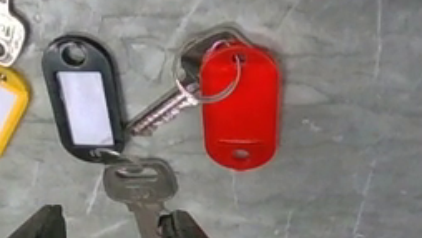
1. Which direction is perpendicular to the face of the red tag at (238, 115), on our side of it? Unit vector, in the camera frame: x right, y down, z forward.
[-0.11, 0.69, -0.71]
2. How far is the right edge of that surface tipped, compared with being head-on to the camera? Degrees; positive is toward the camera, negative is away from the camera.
6
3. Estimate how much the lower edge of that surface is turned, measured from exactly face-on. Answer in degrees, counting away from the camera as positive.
44
